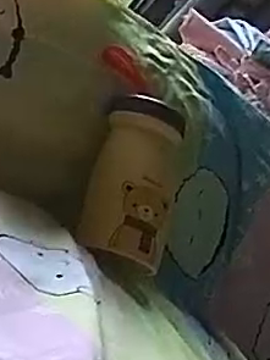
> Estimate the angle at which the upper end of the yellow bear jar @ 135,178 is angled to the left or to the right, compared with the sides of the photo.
13° to the right
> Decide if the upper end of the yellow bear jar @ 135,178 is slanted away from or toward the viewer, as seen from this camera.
away from the viewer
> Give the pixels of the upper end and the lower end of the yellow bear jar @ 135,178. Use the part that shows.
153,94 and 115,263
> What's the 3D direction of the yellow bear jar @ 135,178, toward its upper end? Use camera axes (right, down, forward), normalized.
[0.25, -0.89, 0.38]
